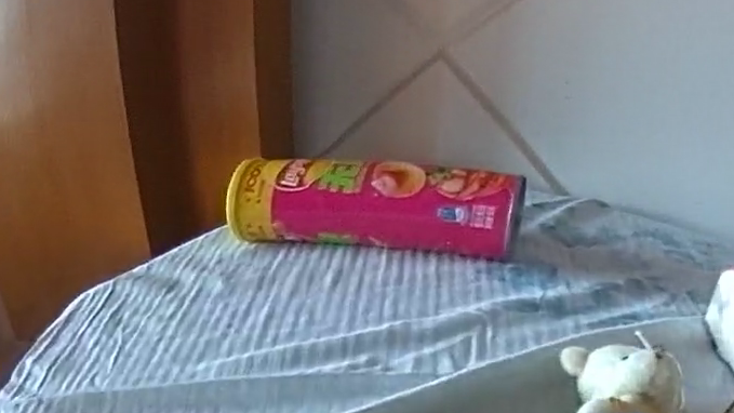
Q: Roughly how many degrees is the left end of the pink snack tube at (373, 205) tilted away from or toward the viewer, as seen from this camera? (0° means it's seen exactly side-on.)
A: away by 17°
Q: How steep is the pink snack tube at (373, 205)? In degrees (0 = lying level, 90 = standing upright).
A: 2°
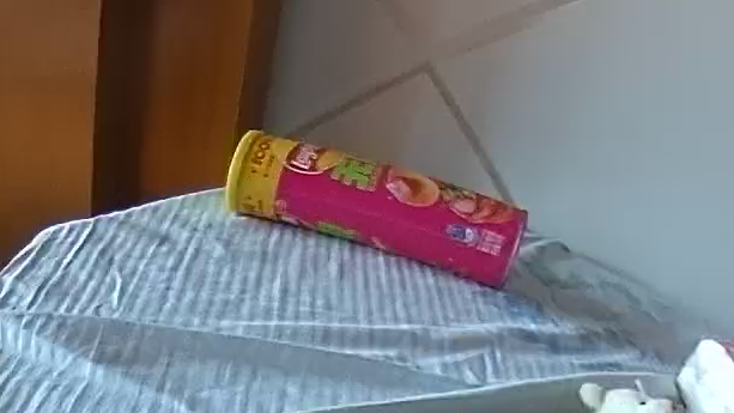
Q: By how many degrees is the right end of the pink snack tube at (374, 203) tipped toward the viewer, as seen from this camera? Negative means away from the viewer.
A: 5
